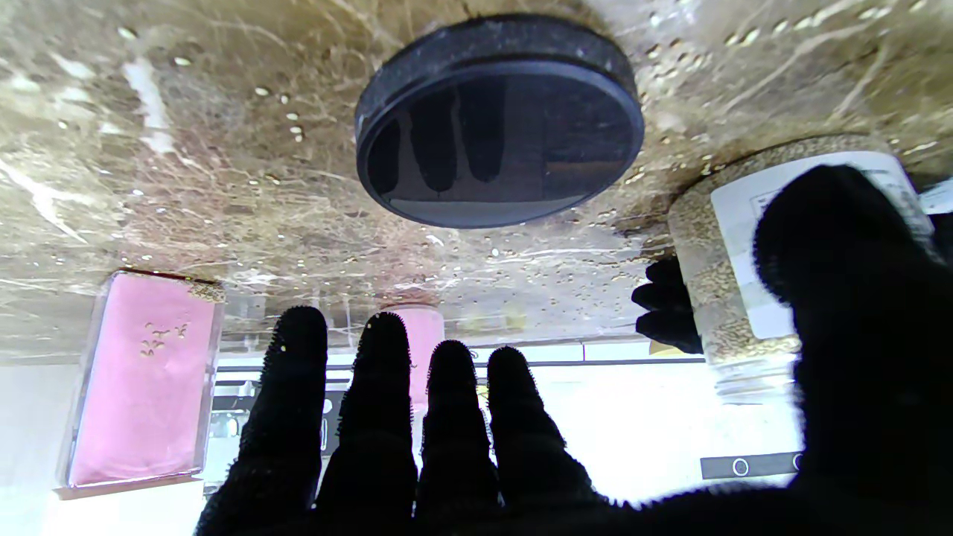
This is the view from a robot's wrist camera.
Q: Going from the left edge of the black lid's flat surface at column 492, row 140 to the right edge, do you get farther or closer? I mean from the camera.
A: farther
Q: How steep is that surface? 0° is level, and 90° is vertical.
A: 1 degree
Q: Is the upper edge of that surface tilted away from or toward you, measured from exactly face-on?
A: toward
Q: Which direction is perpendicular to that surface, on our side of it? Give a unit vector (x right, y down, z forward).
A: [0.09, 0.93, -0.35]
